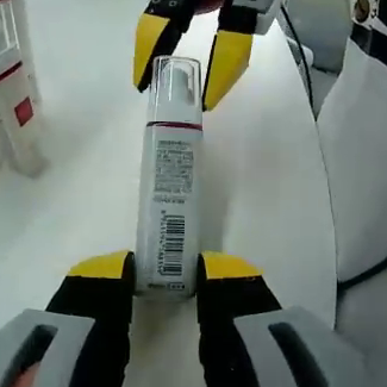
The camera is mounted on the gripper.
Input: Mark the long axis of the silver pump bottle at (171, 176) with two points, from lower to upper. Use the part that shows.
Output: (163, 296) and (176, 56)
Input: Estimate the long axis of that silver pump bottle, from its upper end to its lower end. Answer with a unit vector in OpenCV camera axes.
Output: x=-0.03, y=0.99, z=-0.12
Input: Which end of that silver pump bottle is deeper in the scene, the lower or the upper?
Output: The upper end
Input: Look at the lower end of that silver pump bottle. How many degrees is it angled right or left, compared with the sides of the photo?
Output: 3 degrees left
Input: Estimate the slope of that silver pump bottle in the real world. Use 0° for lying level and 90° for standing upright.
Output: 30 degrees
